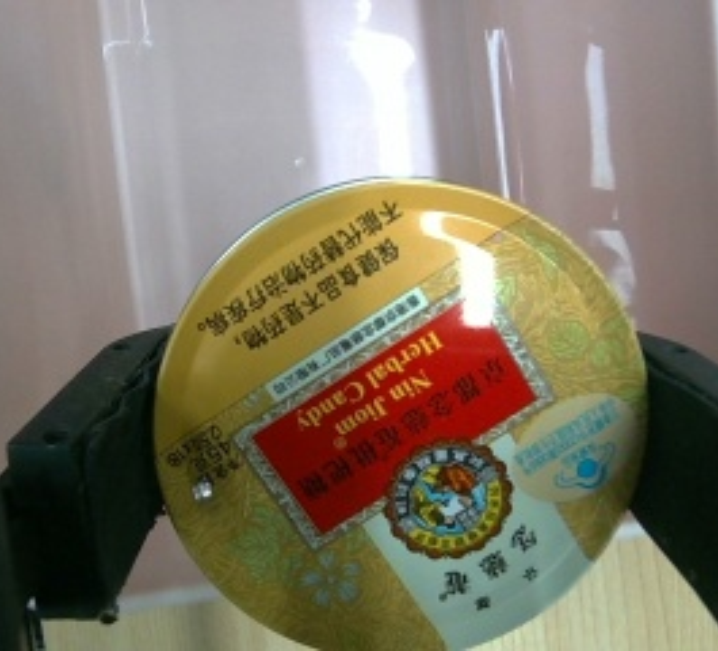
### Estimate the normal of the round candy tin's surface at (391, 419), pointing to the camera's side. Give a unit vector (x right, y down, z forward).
[0.08, 0.11, -0.99]

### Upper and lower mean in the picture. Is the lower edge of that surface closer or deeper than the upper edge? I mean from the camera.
deeper

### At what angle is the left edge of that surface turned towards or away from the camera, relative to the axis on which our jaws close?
2 degrees towards the camera

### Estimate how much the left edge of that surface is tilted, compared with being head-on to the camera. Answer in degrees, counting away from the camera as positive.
-8

